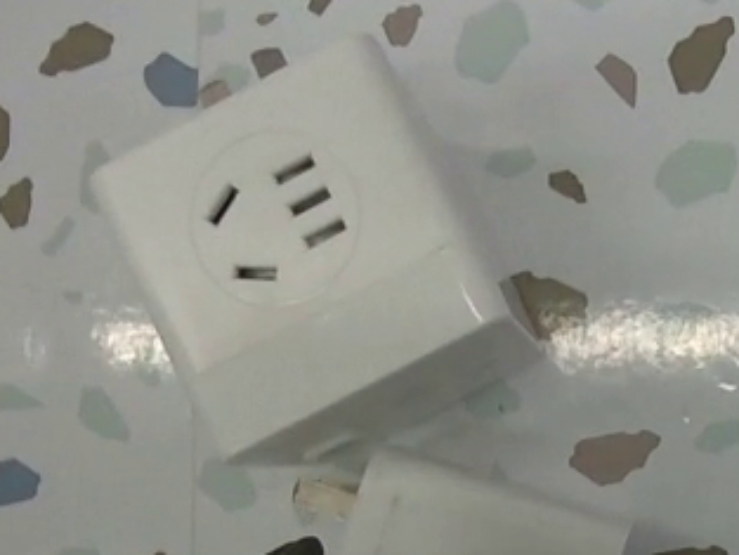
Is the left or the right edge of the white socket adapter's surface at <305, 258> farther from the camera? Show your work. Normal (right, down, forward): (-0.29, -0.19, -0.94)
Result: The left edge.
